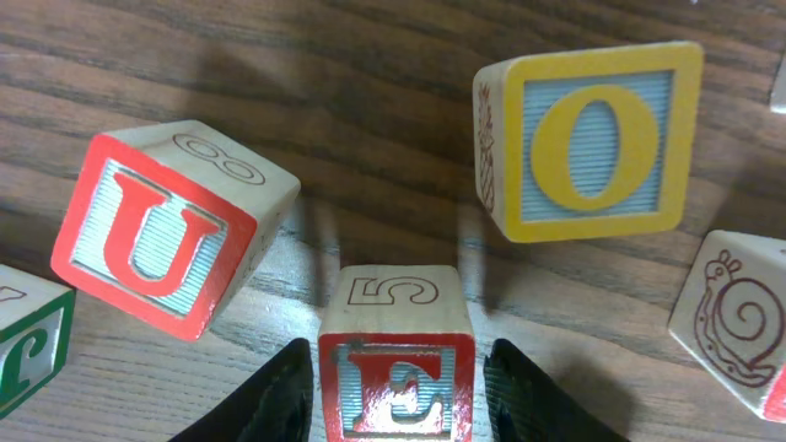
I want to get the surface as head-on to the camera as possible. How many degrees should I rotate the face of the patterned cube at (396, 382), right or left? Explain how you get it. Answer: Normal (right, down, forward): (-0.05, 0.30, -0.95)
Result: Turn it 3 deg right.
